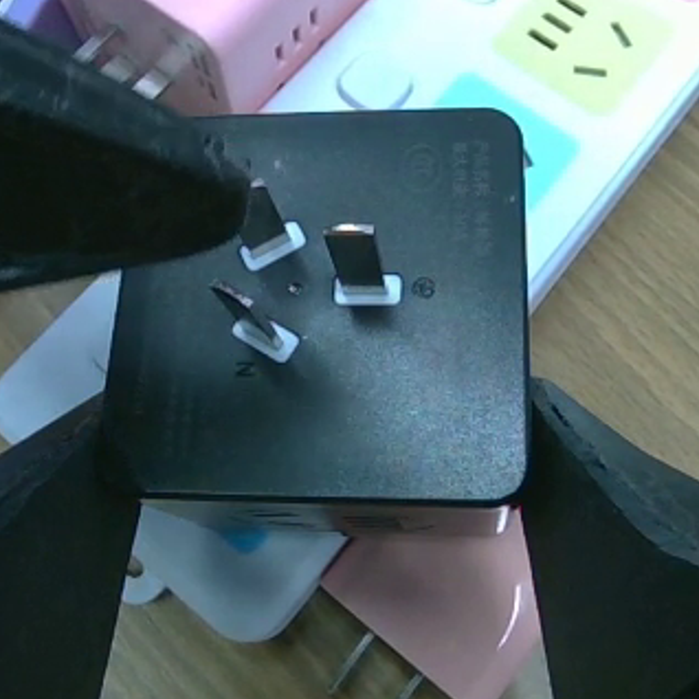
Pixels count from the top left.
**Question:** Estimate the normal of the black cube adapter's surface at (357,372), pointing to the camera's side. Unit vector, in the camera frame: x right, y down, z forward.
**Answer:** x=-0.11, y=-0.29, z=-0.95

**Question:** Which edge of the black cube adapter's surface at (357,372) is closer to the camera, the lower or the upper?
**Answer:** the lower edge

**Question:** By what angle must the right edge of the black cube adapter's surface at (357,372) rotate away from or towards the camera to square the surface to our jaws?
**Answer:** turn it 5 deg away from the camera

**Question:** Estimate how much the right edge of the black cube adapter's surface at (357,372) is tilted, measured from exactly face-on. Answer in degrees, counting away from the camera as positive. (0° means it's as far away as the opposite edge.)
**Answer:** -6

